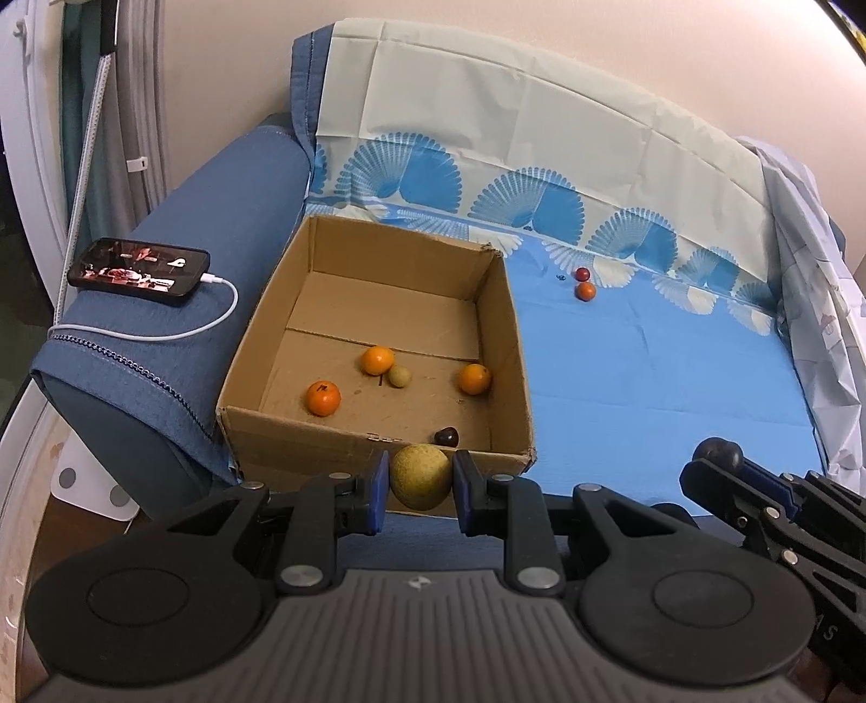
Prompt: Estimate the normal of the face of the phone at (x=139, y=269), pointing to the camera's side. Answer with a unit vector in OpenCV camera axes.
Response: x=0.31, y=-0.66, z=-0.69

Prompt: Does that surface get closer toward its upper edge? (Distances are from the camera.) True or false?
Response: False.

